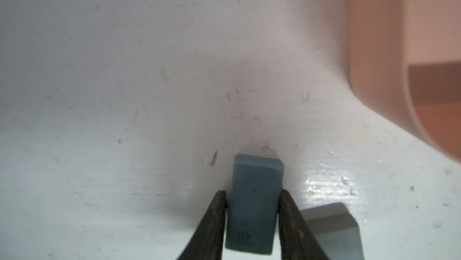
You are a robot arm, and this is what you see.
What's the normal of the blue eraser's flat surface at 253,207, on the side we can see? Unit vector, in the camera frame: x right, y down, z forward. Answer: (-0.09, 0.18, -0.98)
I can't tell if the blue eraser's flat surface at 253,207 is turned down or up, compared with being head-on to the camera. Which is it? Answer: down
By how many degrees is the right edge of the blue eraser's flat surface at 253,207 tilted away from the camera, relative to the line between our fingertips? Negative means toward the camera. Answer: 1
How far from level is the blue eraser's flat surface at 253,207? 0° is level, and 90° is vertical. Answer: 6°
